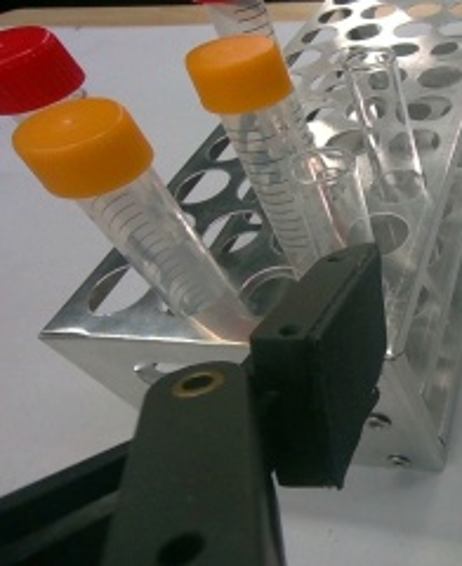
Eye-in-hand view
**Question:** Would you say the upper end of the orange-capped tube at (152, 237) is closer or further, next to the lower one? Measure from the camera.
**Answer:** Closer

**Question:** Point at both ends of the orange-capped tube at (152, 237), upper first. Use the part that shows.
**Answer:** (45, 109) and (239, 341)

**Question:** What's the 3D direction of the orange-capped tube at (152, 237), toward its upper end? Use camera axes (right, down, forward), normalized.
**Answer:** (-0.40, -0.62, -0.68)

